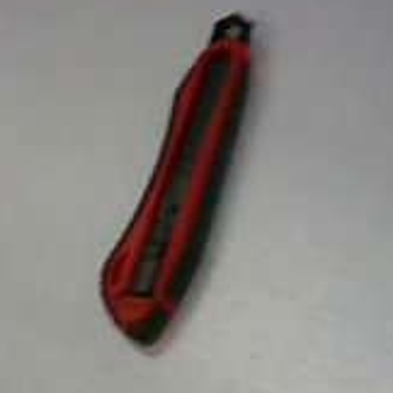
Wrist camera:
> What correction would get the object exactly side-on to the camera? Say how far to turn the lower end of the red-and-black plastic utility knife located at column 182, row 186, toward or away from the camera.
turn it 25° away from the camera
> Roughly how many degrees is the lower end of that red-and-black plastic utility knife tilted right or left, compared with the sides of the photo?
19° left
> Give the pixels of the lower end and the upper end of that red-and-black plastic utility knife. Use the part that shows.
column 129, row 339 and column 241, row 16
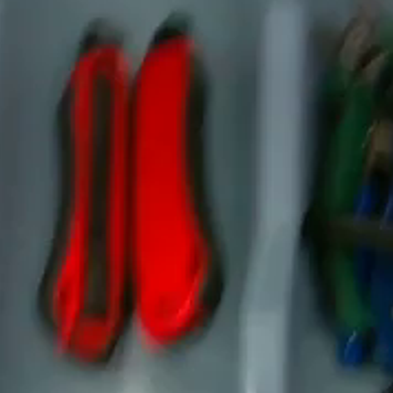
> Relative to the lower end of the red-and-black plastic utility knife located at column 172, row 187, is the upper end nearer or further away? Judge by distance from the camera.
further away
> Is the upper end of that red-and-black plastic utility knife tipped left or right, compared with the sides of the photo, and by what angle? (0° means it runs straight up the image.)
3° left
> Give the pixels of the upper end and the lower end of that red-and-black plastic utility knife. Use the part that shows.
column 163, row 17 and column 180, row 342
